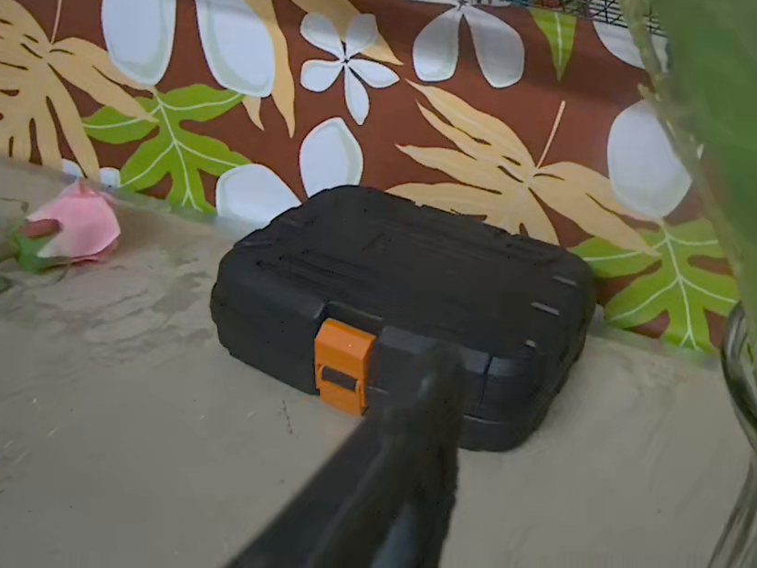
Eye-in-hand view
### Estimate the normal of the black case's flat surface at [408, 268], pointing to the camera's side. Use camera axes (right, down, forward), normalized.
(-0.01, -0.82, -0.57)

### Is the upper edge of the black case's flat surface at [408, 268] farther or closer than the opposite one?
Farther

